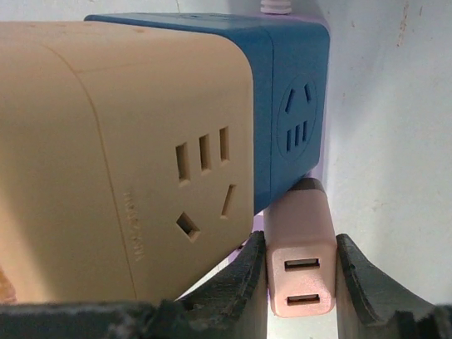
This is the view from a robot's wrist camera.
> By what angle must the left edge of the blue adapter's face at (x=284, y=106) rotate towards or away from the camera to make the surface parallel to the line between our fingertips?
turn it 63° away from the camera
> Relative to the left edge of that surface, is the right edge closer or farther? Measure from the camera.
farther
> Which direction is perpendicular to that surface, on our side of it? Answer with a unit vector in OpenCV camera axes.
[0.77, 0.12, -0.62]
